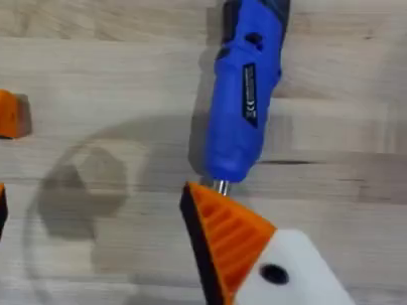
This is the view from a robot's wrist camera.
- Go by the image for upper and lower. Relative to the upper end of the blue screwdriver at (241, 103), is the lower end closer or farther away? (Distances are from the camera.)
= closer
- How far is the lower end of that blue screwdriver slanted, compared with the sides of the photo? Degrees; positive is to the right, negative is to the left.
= -9
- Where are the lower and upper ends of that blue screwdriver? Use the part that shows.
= (225, 195) and (258, 0)
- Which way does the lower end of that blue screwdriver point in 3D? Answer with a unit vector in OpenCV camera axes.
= [-0.15, 0.98, -0.11]
